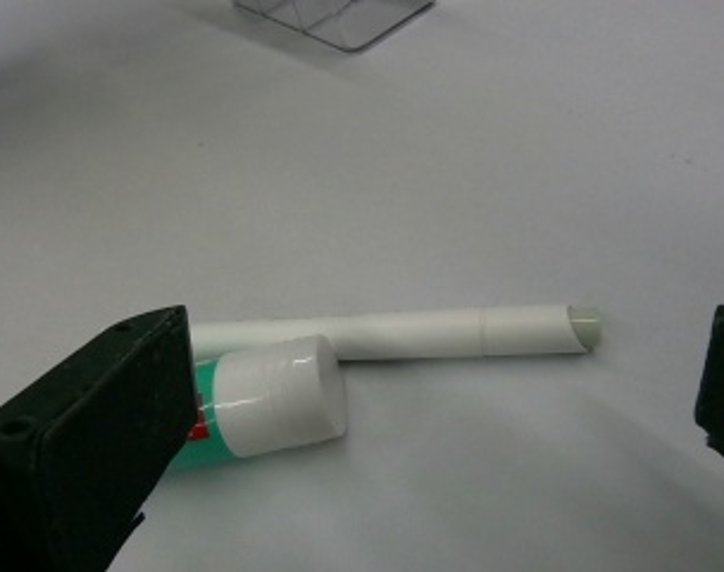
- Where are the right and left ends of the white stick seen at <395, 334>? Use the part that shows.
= <599, 333> and <191, 334>
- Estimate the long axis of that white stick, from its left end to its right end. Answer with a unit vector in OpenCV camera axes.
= [0.97, -0.02, -0.24]
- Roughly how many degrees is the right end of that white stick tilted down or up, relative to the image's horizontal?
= 0°
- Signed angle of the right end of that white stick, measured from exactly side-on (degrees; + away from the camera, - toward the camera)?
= -12
